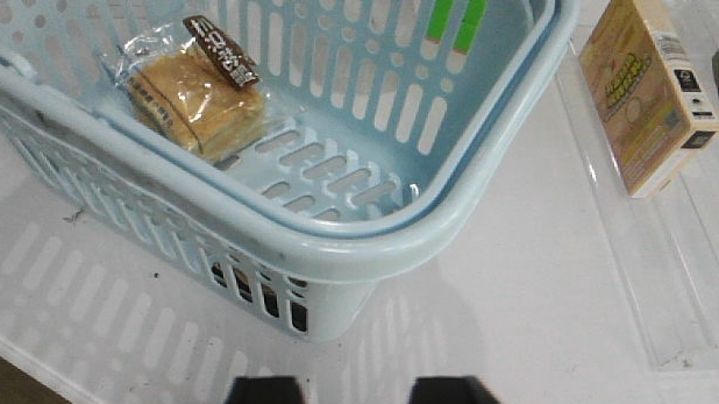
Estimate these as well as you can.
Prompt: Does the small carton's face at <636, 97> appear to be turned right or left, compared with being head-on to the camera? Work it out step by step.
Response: Normal (right, down, forward): (-0.99, 0.00, -0.16)
Result: left

